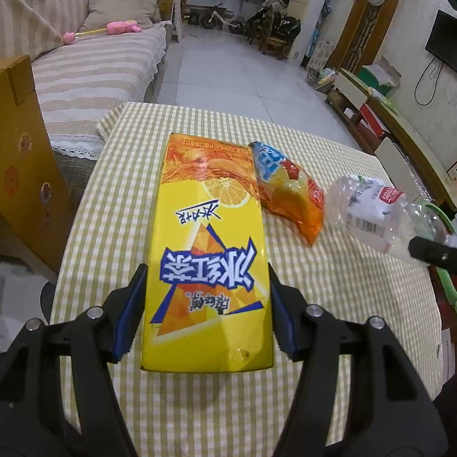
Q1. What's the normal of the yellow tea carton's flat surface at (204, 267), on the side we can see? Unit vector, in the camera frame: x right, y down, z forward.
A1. x=0.29, y=-0.47, z=-0.84

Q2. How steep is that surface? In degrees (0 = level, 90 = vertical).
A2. 3 degrees

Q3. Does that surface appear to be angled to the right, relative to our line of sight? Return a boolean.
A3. true

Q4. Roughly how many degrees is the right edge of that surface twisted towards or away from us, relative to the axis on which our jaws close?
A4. 11 degrees away

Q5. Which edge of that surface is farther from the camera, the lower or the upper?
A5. upper

